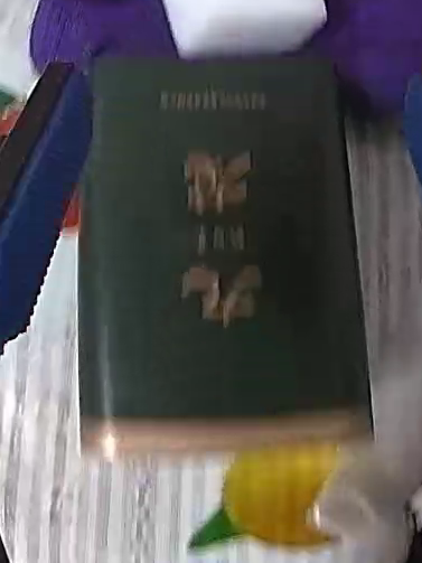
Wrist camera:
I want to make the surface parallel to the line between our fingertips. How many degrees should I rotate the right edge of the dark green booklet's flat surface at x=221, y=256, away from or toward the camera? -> Turn it toward the camera by 4°
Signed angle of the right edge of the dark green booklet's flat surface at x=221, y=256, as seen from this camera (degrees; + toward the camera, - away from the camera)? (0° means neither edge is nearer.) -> -3
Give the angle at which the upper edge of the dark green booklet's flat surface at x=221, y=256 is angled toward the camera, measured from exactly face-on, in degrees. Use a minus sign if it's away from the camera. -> -6
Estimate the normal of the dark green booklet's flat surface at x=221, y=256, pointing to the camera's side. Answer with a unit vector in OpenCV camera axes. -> (0.03, -0.07, -1.00)
